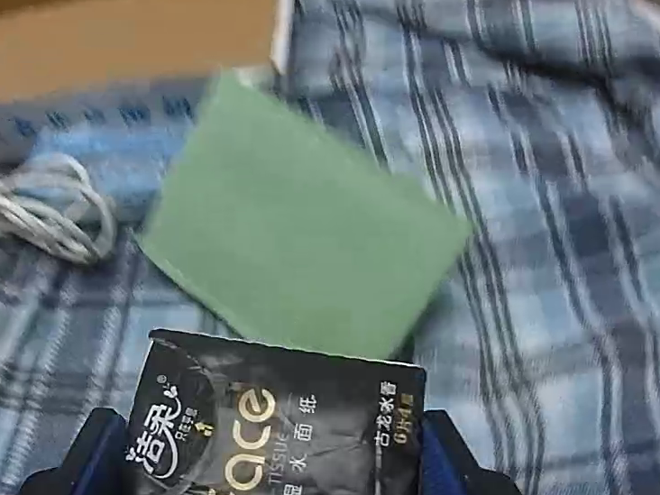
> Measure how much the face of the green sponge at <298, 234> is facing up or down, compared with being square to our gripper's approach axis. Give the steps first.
Normal (right, down, forward): x=-0.39, y=0.07, z=-0.92
Fingers: x=-0.12, y=-0.21, z=0.97
Result: Up by 7 degrees
